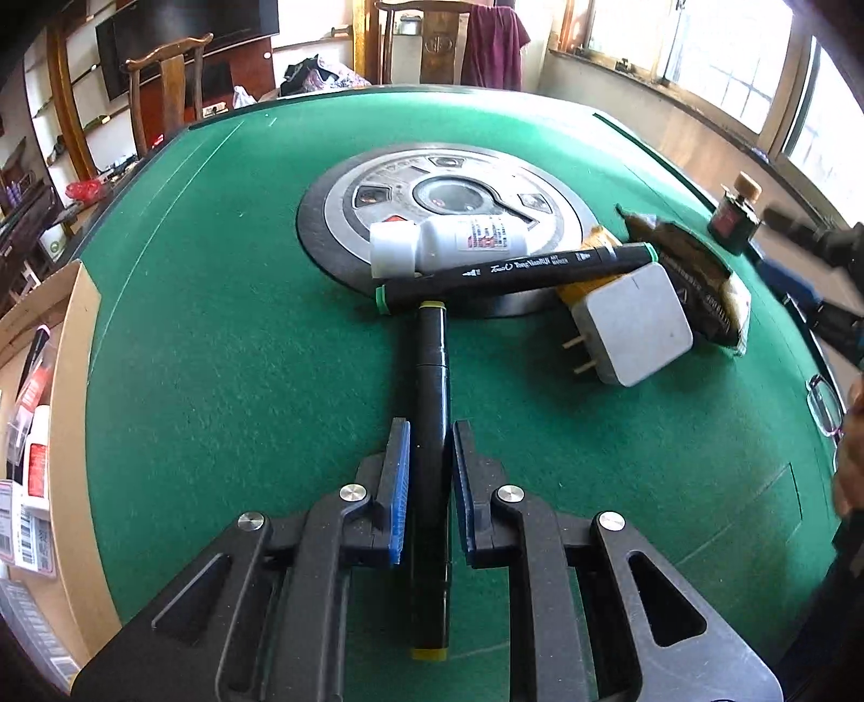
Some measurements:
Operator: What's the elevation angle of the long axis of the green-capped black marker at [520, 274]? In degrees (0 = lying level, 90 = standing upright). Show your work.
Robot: Ends: left [382, 298]; right [657, 258]
Axis, right to left (right, down, forward): x=-0.98, y=0.16, z=0.10
Up: x=0.06, y=-0.55, z=-0.83
Result: 13 deg.
